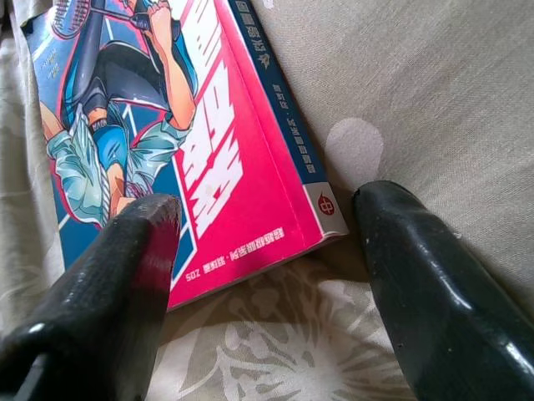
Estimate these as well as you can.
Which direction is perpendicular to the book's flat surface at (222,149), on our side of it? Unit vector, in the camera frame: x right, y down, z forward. [-0.66, -0.02, -0.76]
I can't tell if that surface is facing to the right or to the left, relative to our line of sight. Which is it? Left
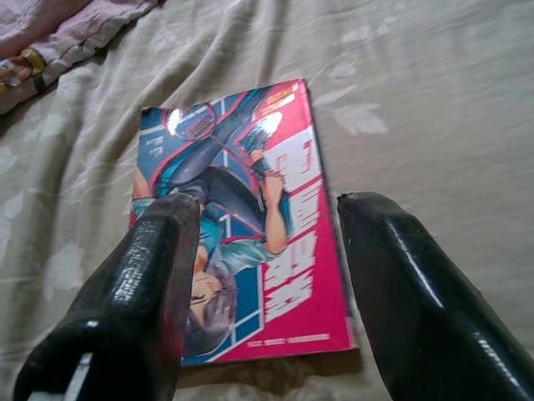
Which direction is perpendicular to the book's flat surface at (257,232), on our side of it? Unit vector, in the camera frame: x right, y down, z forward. [-0.25, -0.43, -0.87]
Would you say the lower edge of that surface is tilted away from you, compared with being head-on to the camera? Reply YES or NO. NO
